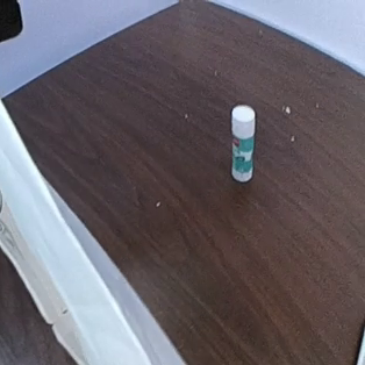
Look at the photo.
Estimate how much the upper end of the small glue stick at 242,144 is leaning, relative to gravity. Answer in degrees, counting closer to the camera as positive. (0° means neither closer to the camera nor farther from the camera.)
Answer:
-1
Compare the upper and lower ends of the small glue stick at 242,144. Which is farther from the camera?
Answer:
Lower.
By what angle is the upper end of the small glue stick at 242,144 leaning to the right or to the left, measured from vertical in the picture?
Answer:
2° right.
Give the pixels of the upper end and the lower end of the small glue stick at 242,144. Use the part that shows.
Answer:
243,105 and 241,182
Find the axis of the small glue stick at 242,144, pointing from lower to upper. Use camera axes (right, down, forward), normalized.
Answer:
x=-0.06, y=-0.67, z=-0.74
